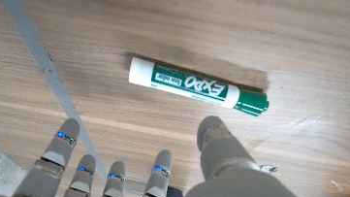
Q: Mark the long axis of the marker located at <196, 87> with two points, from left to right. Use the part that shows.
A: <130, 69> and <268, 106>
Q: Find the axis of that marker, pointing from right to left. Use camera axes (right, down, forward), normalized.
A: x=-0.96, y=-0.24, z=-0.12
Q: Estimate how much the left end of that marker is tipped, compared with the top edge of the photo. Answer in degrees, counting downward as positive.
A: -15
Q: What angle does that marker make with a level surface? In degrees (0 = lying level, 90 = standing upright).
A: 1°.
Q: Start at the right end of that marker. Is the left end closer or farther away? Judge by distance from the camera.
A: Closer.
